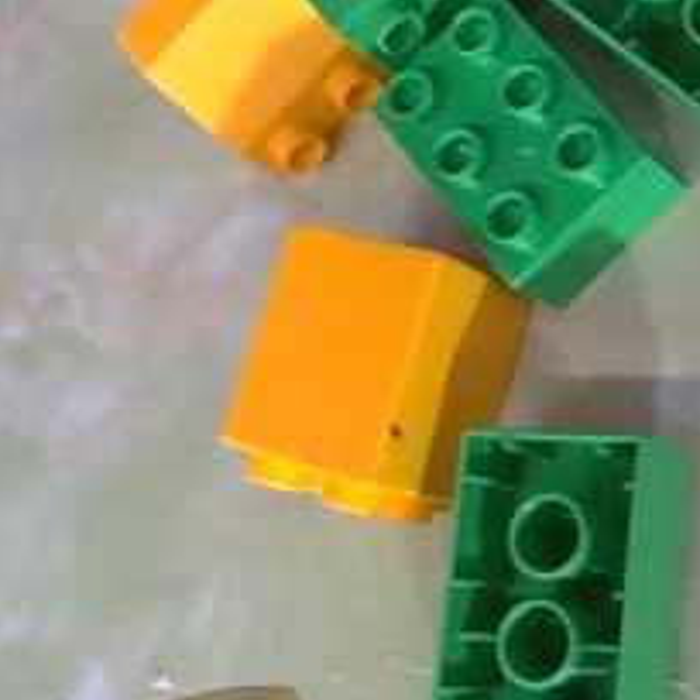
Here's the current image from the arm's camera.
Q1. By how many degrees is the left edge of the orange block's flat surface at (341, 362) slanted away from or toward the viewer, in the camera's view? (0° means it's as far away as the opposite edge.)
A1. away by 34°

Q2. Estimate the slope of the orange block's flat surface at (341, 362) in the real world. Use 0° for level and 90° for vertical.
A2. 1°

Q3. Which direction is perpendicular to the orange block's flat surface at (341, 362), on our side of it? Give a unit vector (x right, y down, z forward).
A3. x=-0.54, y=-0.21, z=-0.81

